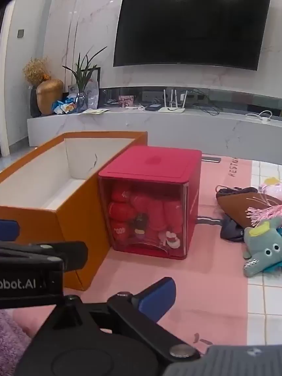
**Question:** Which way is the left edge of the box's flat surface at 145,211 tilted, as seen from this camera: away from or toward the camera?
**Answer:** Away.

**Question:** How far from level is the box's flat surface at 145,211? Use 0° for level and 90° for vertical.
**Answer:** 80 deg.

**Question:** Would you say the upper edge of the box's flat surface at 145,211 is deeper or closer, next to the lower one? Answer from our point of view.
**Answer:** Closer.

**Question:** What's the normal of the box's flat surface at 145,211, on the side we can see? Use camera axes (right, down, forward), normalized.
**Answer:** [-0.43, 0.30, -0.85]

